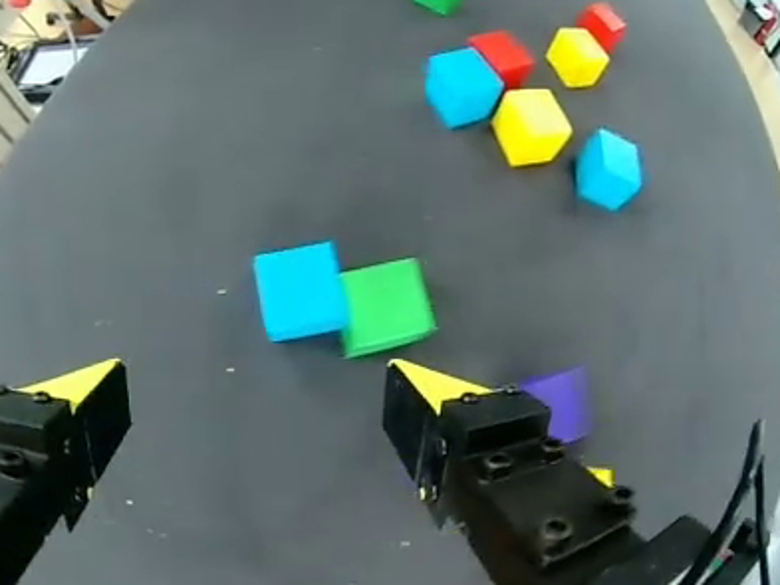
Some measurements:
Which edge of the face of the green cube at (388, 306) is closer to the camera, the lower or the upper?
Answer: Lower.
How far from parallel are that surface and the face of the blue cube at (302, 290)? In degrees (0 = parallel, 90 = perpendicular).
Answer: 2 degrees.
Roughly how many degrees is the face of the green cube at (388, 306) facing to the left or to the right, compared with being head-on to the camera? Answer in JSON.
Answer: {"direction": "right", "degrees": 10}
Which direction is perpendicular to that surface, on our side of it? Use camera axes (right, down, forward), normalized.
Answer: (0.18, -0.23, -0.96)
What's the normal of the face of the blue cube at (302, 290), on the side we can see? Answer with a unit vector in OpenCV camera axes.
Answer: (0.20, -0.23, -0.95)
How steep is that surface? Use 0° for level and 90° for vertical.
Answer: 2 degrees.
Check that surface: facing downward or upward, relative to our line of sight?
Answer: Up.
